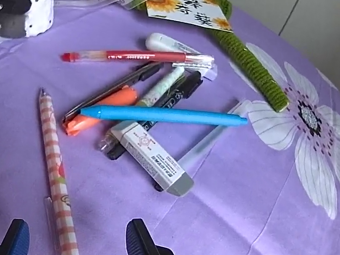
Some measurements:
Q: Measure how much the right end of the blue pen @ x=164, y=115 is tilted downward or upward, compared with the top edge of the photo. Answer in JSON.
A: {"direction": "down", "degrees": 4}
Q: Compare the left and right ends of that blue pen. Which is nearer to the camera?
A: left
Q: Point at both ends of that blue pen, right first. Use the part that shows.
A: x=247, y=122 and x=79, y=111
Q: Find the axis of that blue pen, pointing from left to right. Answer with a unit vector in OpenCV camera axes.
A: x=0.90, y=0.04, z=0.44
